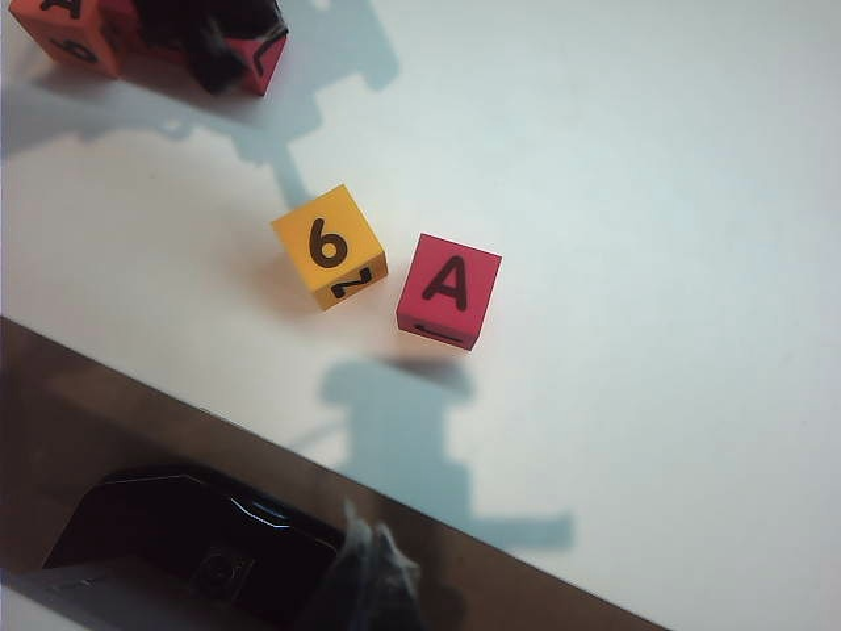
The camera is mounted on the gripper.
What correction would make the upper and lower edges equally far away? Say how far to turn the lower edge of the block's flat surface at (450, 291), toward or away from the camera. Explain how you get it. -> Normal (right, down, forward): x=0.01, y=-0.21, z=-0.98
Result: Turn it away from the camera by 15 deg.
